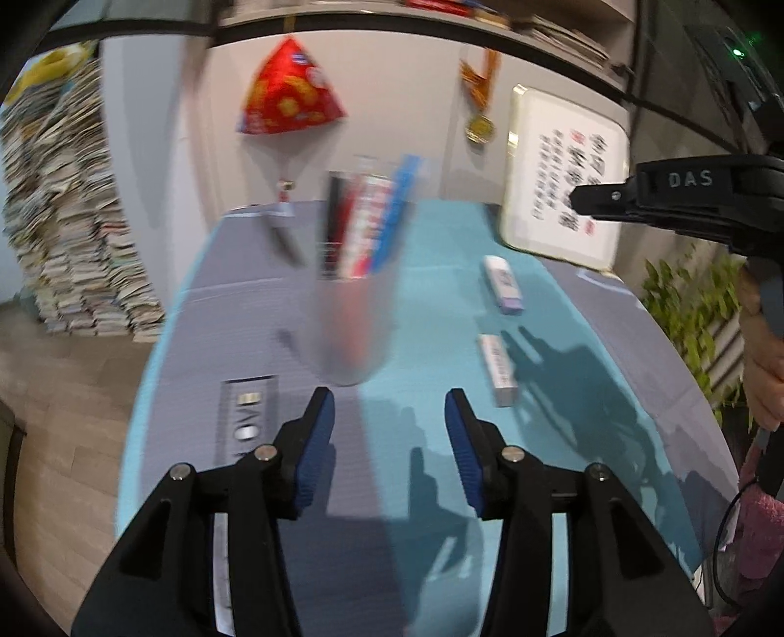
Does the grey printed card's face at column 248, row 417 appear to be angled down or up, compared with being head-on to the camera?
Up.
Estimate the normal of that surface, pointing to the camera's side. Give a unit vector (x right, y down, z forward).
[0.09, -0.71, -0.70]
